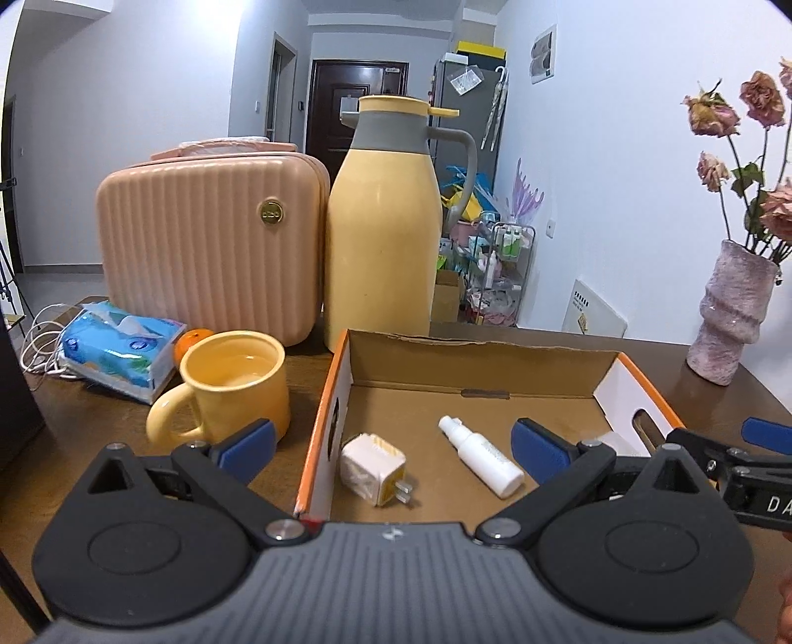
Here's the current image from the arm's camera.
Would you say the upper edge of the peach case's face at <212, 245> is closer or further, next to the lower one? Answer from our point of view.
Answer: closer
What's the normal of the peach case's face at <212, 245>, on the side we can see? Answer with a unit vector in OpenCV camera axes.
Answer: (0.05, 0.45, -0.89)
